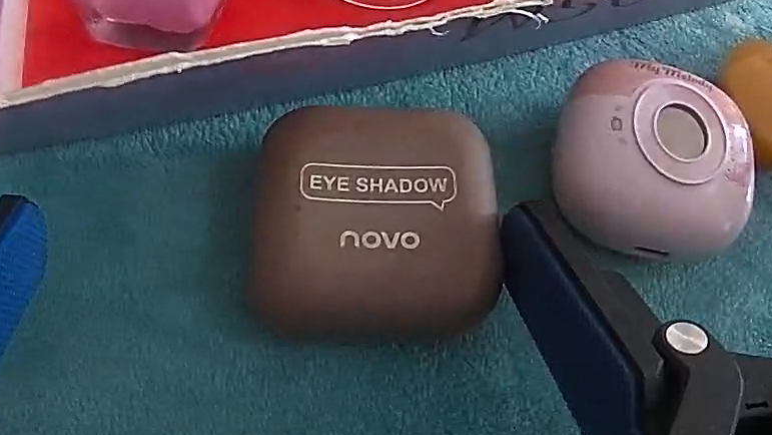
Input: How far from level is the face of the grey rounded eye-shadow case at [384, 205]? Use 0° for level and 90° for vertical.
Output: 1 deg
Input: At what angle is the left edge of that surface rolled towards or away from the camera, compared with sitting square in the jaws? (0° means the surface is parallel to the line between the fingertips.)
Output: Away by 4 deg
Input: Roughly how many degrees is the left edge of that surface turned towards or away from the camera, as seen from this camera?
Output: Towards by 7 deg
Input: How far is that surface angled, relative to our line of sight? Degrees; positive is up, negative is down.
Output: 23
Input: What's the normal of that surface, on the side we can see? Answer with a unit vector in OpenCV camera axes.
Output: (0.11, -0.38, -0.92)
